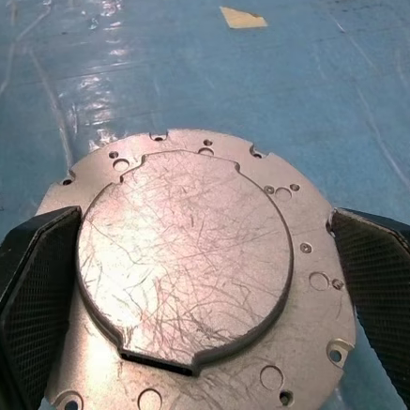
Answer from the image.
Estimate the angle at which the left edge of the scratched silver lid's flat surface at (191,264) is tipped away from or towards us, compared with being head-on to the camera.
Towards us by 2°.

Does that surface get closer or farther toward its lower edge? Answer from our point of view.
Closer.

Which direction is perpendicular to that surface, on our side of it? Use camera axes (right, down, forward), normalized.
(0.06, -0.60, -0.79)

